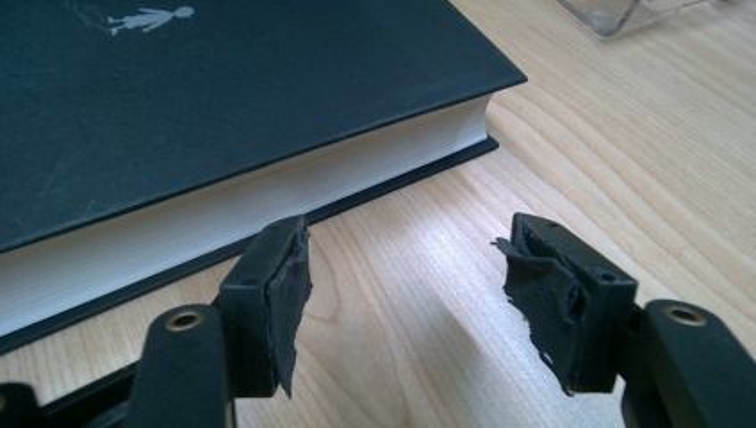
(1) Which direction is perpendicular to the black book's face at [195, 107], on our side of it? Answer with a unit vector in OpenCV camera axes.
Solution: (0.07, -0.51, -0.86)
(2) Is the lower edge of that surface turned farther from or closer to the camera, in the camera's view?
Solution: Closer to the camera.
